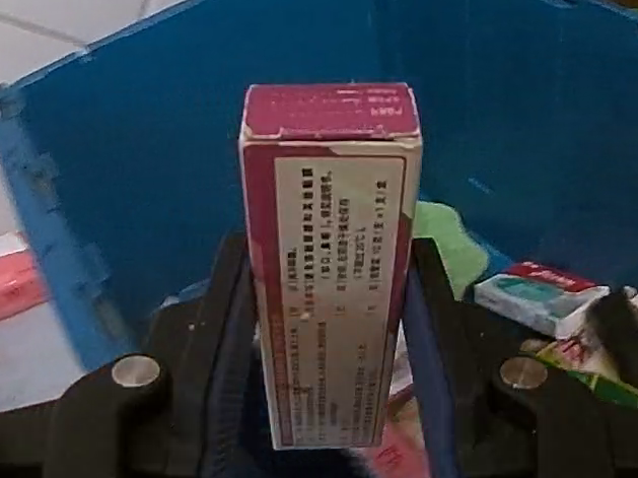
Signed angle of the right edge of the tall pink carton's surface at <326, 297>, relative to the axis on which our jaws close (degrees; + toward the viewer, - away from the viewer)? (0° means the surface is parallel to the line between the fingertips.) -1
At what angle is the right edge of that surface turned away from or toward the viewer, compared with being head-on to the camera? 2° away
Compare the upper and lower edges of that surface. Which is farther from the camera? lower
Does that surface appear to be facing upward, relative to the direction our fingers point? no
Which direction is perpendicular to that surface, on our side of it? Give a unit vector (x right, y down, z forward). [0.02, 0.60, -0.80]
